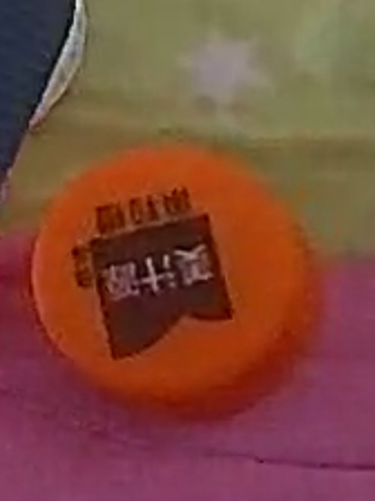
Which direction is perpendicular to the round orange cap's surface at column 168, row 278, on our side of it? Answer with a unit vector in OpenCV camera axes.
(-0.26, -0.24, -0.94)
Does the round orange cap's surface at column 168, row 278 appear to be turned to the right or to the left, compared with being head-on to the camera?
Left.
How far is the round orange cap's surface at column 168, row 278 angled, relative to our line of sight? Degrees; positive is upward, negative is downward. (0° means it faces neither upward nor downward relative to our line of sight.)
13
